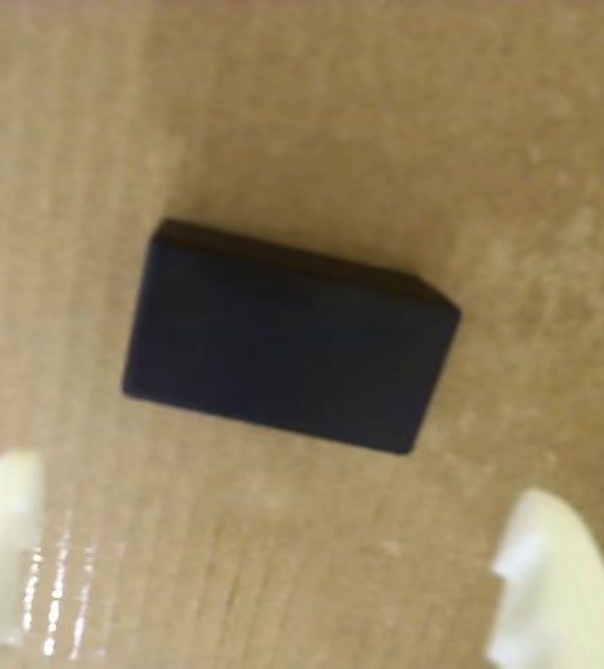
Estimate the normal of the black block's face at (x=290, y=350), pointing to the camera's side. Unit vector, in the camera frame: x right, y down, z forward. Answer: (0.11, 0.40, -0.91)
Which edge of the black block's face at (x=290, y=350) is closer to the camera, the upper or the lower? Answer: Upper.
